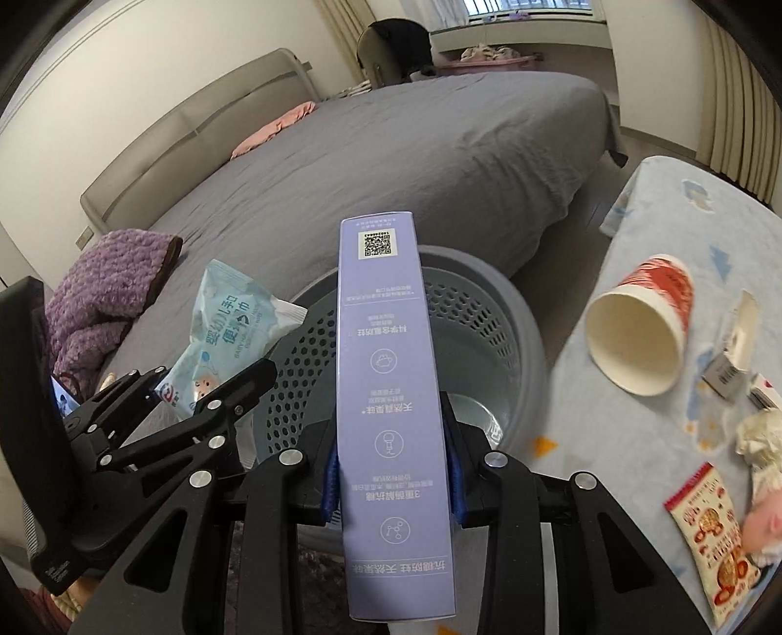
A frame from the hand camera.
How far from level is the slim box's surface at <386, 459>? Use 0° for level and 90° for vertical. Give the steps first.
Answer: Normal (right, down, forward): x=-0.05, y=-0.50, z=-0.87
Up: x=-0.34, y=-0.60, z=-0.72
Result: 20°
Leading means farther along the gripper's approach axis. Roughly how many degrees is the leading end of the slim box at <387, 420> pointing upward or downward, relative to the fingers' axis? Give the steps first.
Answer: Ends: upper <376, 213>; lower <401, 621>
Axis, lower to upper (right, down, forward): x=-0.06, y=-0.87, z=0.49
Fingers: x=0.00, y=-0.20, z=0.98
Result: 49° upward
